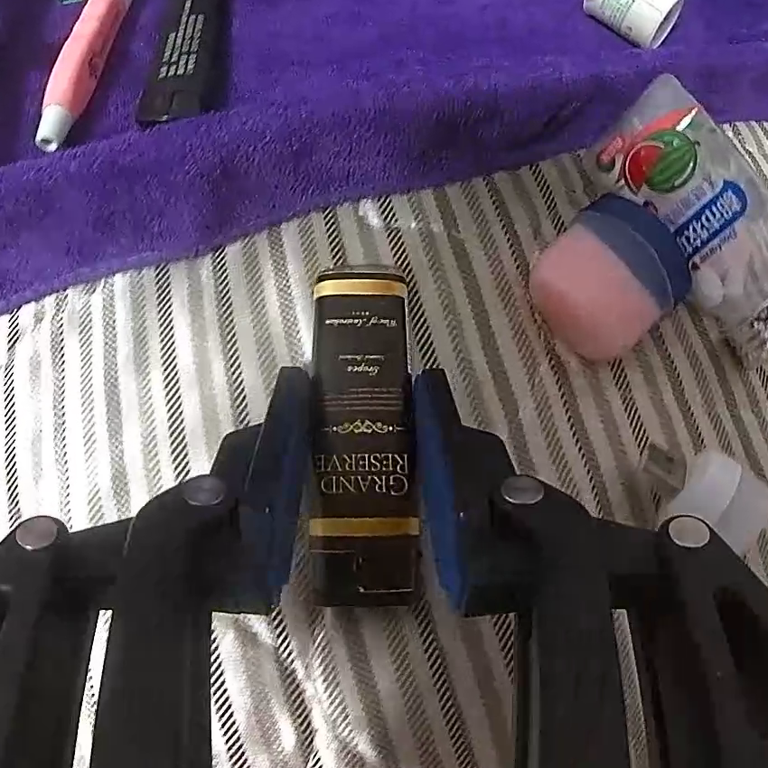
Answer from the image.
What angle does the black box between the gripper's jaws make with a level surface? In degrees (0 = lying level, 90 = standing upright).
0 deg

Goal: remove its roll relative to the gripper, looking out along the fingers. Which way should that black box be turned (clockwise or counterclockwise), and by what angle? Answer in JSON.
{"turn": "clockwise", "degrees": 2}

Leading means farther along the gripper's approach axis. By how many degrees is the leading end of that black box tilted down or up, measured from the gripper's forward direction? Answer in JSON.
{"direction": "up", "degrees": 46}

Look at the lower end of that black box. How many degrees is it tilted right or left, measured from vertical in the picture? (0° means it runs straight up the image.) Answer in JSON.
{"direction": "right", "degrees": 1}

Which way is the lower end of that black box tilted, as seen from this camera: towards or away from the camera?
Towards

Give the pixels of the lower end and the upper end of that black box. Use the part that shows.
column 370, row 607 and column 361, row 267

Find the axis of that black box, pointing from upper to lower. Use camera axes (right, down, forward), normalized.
x=0.04, y=0.97, z=-0.25

